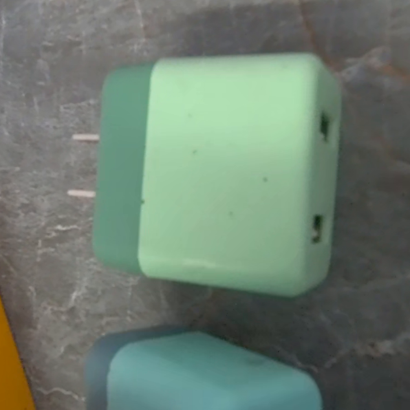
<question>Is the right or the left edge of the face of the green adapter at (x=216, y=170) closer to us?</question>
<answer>right</answer>
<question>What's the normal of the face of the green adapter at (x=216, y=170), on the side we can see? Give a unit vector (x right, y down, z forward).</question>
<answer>[-0.42, -0.01, -0.91]</answer>
